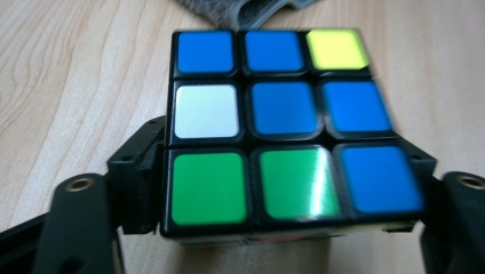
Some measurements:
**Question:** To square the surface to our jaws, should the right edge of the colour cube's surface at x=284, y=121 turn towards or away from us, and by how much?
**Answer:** Turn it towards us by 1 degree.

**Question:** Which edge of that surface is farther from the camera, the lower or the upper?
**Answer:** The upper edge.

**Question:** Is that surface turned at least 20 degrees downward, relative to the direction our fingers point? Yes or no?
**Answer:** No.

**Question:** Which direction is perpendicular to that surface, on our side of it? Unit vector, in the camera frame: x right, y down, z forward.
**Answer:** (0.02, -0.44, -0.90)

